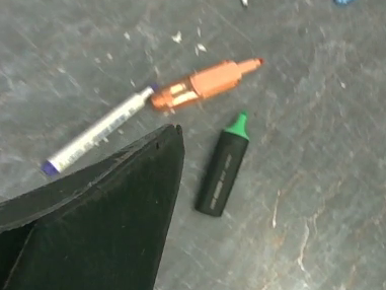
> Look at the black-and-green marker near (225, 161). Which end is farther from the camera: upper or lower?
The upper end
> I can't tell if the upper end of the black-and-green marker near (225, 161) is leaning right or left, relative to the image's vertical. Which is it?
Right
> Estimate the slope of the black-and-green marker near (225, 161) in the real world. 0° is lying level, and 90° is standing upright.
3 degrees
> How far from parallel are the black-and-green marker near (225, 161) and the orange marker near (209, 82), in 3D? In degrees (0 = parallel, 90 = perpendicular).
42 degrees
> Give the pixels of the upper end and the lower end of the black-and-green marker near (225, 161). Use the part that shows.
(243, 111) and (206, 213)
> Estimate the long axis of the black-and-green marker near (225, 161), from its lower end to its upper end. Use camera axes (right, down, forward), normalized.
x=0.35, y=-0.91, z=0.24
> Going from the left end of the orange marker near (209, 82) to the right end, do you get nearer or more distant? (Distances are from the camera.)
More distant
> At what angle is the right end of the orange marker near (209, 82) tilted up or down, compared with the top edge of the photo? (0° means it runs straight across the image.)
23 degrees up
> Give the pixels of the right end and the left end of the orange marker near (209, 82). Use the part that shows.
(263, 60) and (153, 106)
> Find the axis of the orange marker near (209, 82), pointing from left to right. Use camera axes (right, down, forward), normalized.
x=0.87, y=-0.42, z=0.25
